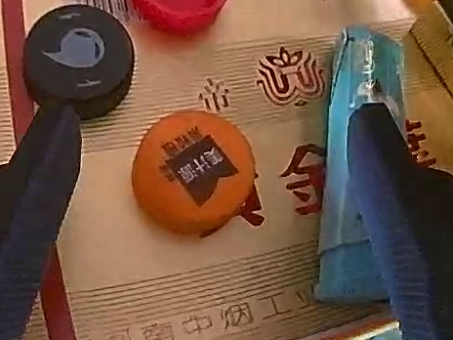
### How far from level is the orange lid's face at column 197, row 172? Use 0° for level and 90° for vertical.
5 deg.

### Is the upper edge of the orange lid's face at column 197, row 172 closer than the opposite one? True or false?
False.

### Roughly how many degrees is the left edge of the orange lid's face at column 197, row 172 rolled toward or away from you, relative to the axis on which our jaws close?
Toward me by 11 deg.

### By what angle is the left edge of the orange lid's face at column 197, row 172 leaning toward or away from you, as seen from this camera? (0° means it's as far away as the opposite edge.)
Toward me by 11 deg.

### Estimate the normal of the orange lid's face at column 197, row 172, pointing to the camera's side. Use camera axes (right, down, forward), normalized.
x=0.22, y=-0.31, z=-0.93

